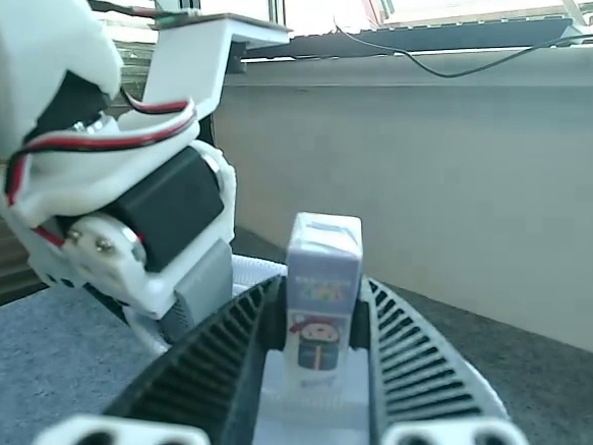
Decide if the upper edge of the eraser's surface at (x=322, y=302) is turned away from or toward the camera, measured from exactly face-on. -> toward the camera
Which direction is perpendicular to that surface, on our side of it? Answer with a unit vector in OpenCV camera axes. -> [-0.12, 0.39, -0.91]
